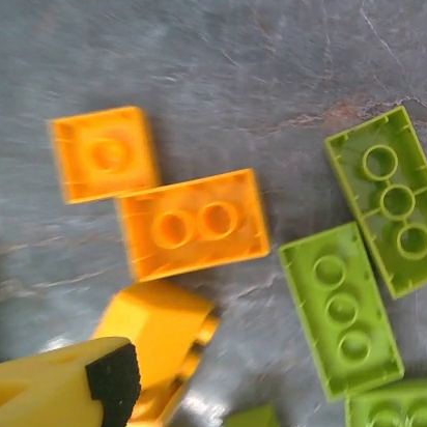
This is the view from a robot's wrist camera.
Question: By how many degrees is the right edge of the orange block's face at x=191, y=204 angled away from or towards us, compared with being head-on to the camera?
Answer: Towards by 13 degrees

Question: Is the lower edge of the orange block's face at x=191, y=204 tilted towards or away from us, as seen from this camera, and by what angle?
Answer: Towards by 1 degree

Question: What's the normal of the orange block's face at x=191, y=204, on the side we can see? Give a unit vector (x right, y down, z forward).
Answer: (-0.18, 0.01, -0.98)

